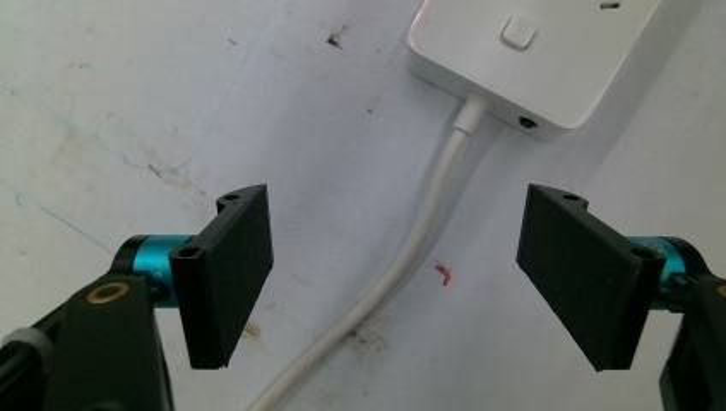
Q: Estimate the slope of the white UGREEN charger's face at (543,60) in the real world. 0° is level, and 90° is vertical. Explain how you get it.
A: Normal (right, down, forward): x=-0.14, y=-0.01, z=-0.99
Up: x=-0.15, y=0.01, z=-0.99
Result: 1°.
